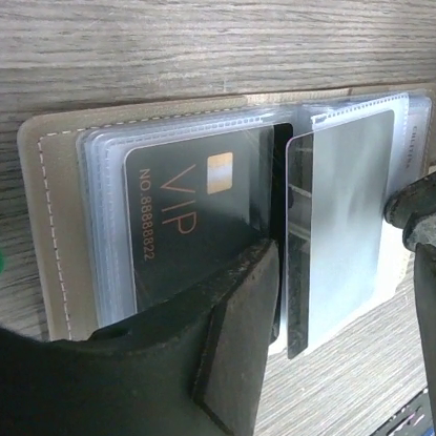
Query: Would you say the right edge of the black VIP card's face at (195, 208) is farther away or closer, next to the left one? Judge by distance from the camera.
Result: Farther away
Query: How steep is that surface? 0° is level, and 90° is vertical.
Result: 2°
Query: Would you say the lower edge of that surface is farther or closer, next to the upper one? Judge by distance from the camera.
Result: Farther
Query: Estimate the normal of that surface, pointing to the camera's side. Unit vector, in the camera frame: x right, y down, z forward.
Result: [0.55, 0.35, -0.76]
